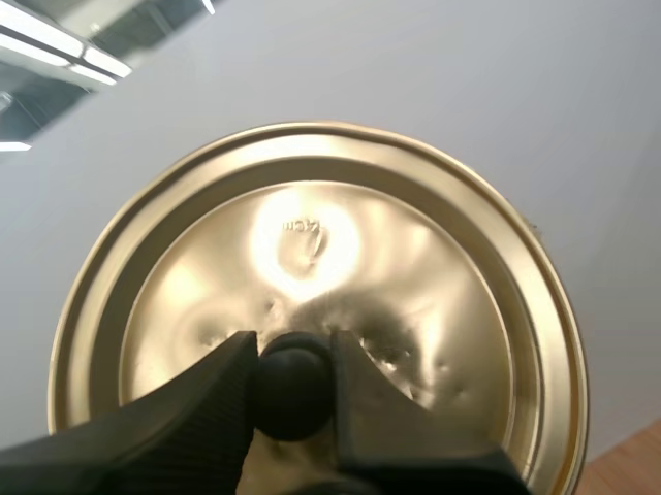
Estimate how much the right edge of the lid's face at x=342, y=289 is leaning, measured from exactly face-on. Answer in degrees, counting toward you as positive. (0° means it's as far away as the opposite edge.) 3
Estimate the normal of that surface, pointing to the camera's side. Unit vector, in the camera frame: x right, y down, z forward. (-0.08, -0.09, -0.99)
